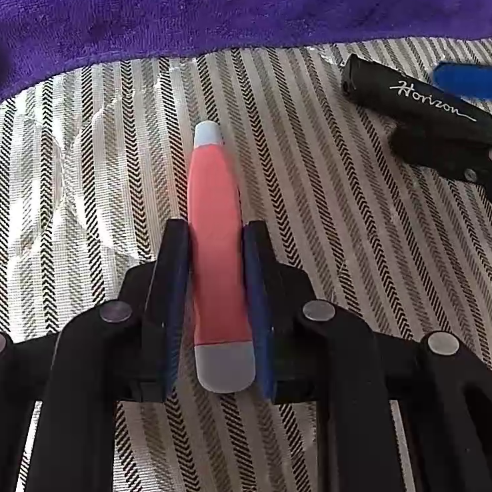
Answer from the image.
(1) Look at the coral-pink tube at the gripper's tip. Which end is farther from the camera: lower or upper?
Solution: Upper.
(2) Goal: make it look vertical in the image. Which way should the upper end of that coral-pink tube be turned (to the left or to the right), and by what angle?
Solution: Turn it right by 4°.
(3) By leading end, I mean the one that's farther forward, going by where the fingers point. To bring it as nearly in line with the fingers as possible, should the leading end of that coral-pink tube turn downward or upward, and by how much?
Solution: Turn it down by 45°.
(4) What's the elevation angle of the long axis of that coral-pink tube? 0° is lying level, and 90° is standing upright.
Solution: 2°.
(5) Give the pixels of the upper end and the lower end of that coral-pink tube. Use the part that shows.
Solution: (209, 120) and (227, 393)
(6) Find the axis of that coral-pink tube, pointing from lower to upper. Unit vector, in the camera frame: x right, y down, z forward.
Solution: (-0.09, -0.97, 0.23)
